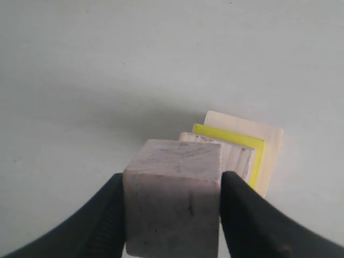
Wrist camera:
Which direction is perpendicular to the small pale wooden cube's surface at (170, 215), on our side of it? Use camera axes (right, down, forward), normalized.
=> [-0.20, 0.24, -0.95]
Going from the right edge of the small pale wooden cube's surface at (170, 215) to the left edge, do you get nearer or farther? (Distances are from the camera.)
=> farther
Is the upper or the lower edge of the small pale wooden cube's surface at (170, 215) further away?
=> lower
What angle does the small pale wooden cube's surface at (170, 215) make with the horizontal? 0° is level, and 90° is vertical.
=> 19°
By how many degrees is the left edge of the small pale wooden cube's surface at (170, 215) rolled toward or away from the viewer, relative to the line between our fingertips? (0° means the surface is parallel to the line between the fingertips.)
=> 12° away
